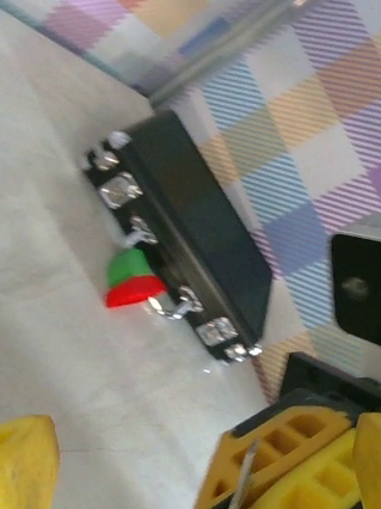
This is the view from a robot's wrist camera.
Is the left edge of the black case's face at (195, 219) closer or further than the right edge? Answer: closer
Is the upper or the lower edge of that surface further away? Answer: upper
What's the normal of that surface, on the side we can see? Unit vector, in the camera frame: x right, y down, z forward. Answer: (0.81, -0.42, -0.42)
